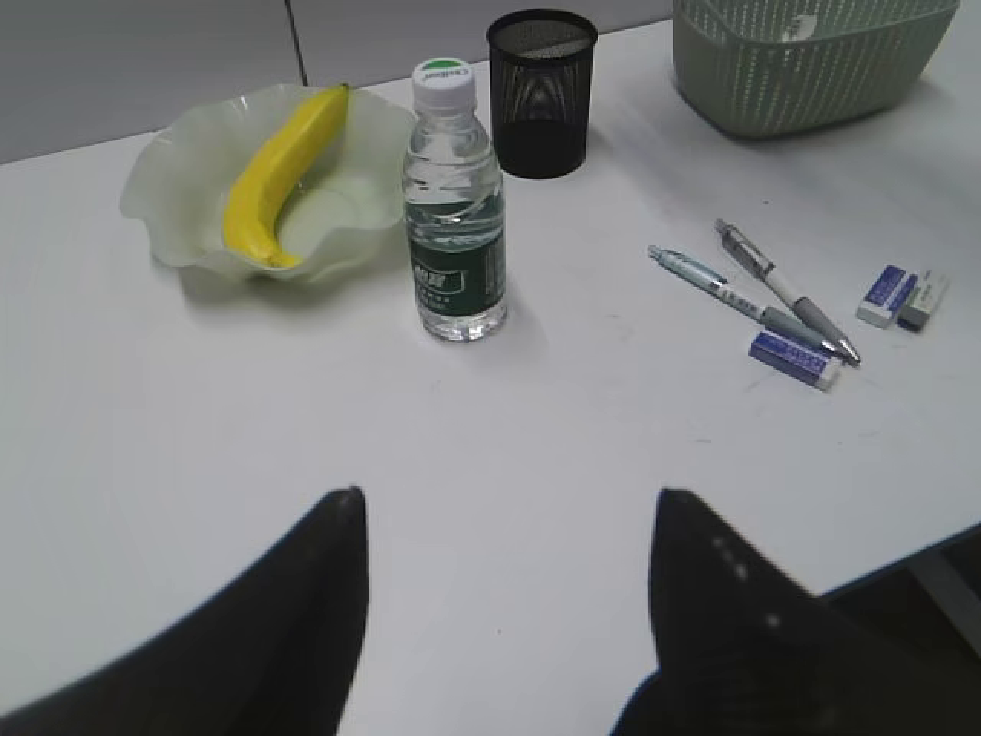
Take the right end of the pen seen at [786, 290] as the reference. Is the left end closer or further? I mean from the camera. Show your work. Ends: left [714, 223]; right [862, 361]
Axis, right to left (right, down, forward): x=-0.40, y=-0.68, z=0.62
Result: Further
